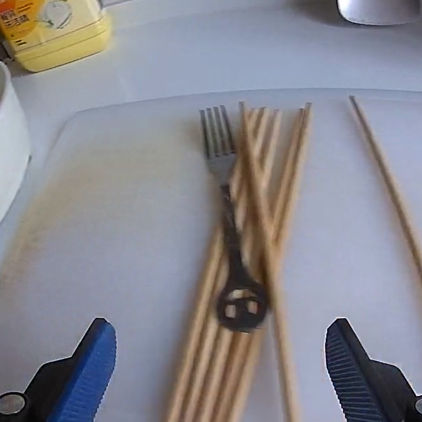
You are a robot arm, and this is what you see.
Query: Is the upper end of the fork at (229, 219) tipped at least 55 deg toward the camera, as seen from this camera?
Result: no
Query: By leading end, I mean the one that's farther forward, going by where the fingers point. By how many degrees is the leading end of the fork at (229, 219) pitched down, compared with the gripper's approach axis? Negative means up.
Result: -39
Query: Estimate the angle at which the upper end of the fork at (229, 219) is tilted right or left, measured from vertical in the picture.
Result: 8 deg left
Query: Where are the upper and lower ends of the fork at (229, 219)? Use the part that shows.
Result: (212, 107) and (246, 331)
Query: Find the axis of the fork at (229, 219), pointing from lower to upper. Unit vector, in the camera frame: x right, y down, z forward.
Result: [-0.09, -0.76, 0.64]
